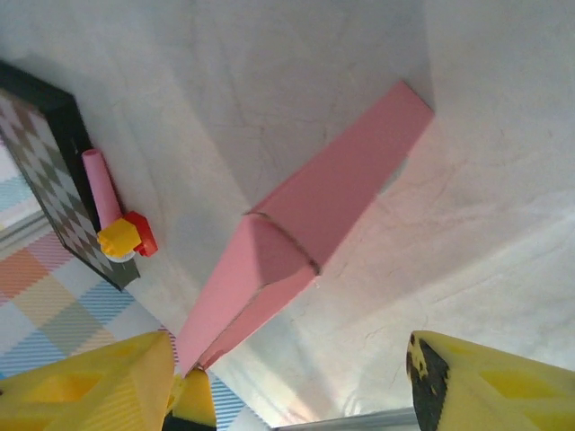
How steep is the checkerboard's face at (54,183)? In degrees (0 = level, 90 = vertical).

0 degrees

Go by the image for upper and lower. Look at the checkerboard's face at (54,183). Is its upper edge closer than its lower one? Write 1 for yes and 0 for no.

1

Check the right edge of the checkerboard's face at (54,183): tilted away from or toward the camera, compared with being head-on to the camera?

toward

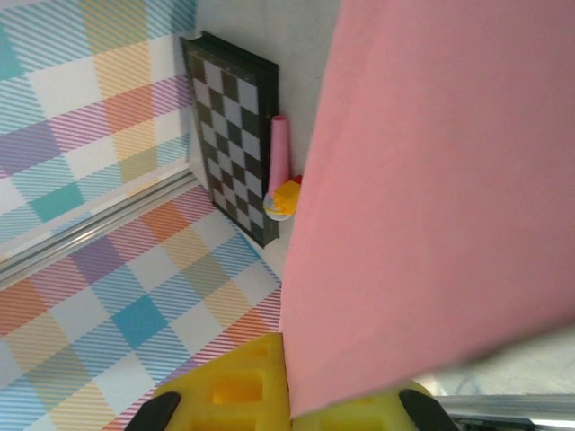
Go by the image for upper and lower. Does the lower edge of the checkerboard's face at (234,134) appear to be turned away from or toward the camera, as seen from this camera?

away

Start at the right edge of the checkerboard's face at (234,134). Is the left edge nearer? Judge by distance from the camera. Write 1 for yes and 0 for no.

0

